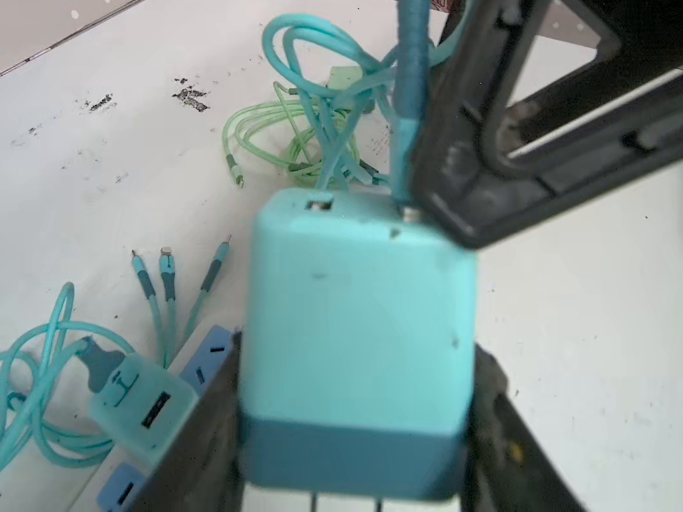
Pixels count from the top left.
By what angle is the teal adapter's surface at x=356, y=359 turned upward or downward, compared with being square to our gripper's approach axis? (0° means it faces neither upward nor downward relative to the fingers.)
Upward by 25 deg
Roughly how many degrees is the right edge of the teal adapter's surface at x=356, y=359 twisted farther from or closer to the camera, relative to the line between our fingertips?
Closer to the camera by 4 deg
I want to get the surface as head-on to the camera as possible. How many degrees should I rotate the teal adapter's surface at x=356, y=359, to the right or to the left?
Turn it to the right by 3 deg
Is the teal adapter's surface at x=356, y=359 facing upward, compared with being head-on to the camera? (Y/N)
N
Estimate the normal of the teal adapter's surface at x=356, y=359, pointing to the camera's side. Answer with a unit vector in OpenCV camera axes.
x=-0.07, y=0.32, z=-0.94
